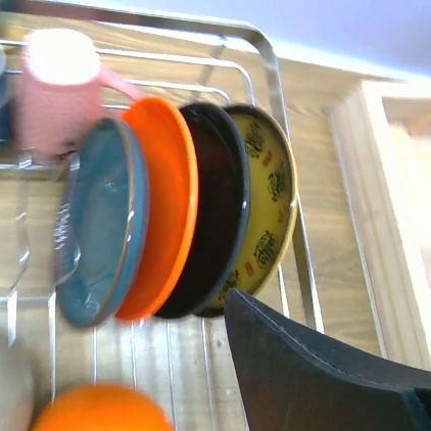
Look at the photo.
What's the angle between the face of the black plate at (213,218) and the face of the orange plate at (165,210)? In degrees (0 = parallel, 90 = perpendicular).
4 degrees
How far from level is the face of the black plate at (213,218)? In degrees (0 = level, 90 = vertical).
69 degrees
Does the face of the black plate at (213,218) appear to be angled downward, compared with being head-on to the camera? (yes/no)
No
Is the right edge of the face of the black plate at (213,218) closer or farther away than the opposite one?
Closer
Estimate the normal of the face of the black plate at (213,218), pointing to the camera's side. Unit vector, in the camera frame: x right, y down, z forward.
x=-0.71, y=-0.14, z=-0.69
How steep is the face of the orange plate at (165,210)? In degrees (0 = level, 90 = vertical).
73 degrees
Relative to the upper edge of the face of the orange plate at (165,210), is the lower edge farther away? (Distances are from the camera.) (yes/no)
No
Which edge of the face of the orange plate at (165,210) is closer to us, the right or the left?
Right
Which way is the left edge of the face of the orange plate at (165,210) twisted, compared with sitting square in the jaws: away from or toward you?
Away
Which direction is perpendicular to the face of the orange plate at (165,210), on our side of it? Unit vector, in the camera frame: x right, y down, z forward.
x=-0.75, y=-0.16, z=-0.64
